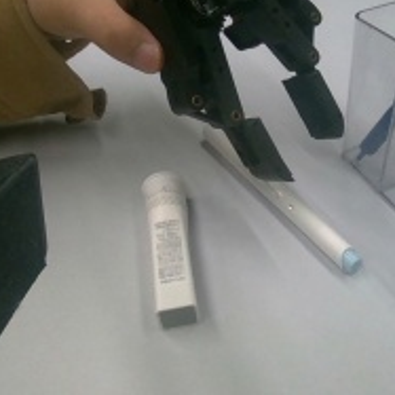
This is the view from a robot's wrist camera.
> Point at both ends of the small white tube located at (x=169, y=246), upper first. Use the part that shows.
(x=163, y=171) and (x=176, y=326)
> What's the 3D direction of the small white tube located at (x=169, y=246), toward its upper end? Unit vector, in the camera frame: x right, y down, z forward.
(-0.11, -0.74, 0.67)
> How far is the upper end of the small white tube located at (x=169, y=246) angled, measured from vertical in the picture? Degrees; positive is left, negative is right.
5
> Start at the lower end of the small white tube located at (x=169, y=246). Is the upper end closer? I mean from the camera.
no
